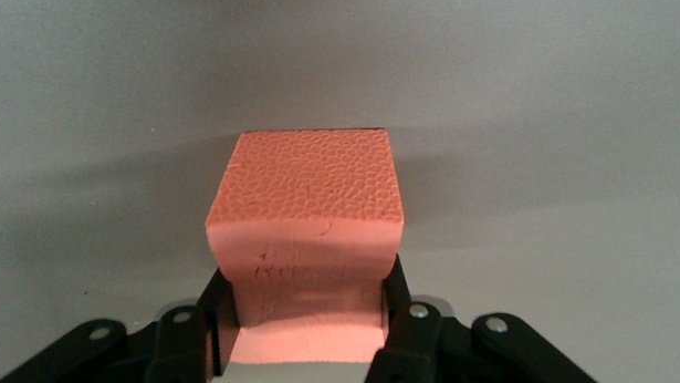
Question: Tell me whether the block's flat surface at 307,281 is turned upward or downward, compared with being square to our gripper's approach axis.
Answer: down

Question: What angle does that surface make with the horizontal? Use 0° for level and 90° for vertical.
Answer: 4°

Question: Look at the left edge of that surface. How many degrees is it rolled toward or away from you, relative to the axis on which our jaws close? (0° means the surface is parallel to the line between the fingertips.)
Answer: toward by 1°

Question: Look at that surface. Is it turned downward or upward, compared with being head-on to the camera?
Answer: down

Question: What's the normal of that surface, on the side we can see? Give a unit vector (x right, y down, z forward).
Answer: x=0.04, y=0.62, z=-0.78

